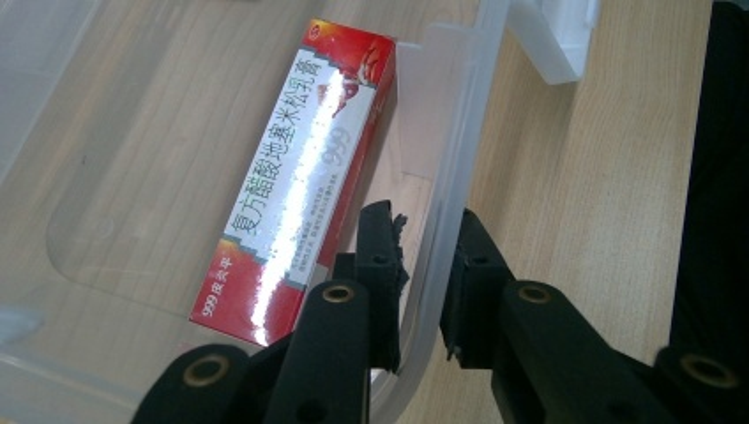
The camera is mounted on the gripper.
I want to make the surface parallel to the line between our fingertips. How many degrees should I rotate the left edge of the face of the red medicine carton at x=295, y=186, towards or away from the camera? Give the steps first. Normal (right, down, forward): x=-0.07, y=-0.23, z=-0.97
Line between the fingertips: x=1.00, y=0.00, z=0.00
Result: Turn it 4° towards the camera
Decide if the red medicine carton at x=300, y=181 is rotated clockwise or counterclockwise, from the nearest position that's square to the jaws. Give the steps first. Ends: upper x=360, y=23; lower x=241, y=339
Axis, lower to upper (right, down, forward): x=0.31, y=-0.93, z=0.20
Fingers: x=0.00, y=-0.30, z=0.95
Result: Clockwise
